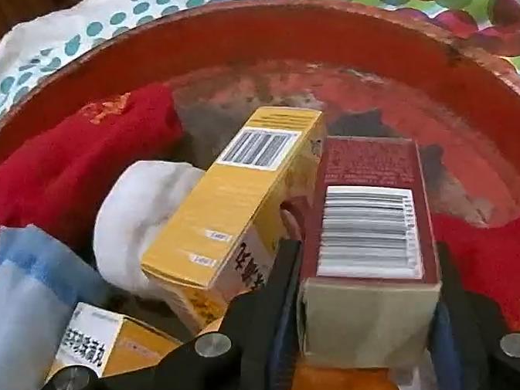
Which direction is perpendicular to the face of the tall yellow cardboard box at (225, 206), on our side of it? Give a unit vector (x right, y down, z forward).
[-0.22, -0.69, -0.69]

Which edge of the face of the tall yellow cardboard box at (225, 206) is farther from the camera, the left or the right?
left

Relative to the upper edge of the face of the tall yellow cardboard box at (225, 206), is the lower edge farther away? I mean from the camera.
no

